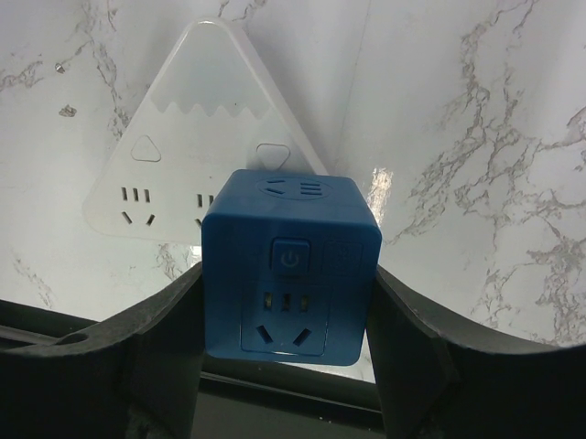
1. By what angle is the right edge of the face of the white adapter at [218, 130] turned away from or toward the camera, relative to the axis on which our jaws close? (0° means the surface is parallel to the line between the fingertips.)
2 degrees toward
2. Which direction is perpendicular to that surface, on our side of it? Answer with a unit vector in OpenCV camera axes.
x=-0.03, y=0.32, z=-0.95
